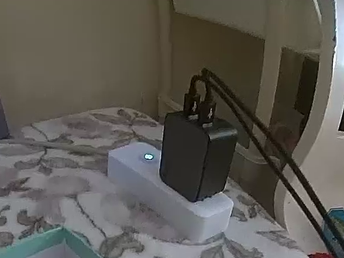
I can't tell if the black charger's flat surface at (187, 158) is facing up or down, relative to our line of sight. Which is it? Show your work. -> Normal (right, down, forward): (-0.63, 0.24, -0.74)
Result: down
